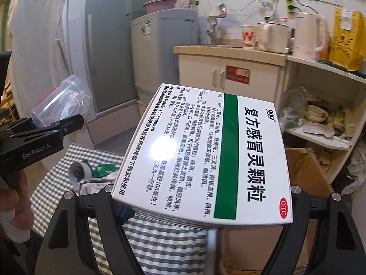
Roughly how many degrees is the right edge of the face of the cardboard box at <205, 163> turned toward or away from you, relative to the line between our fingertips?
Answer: 7 degrees away from me
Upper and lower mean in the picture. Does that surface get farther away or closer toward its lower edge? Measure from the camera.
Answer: closer
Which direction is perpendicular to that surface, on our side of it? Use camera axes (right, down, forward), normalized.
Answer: (0.03, -0.55, -0.83)
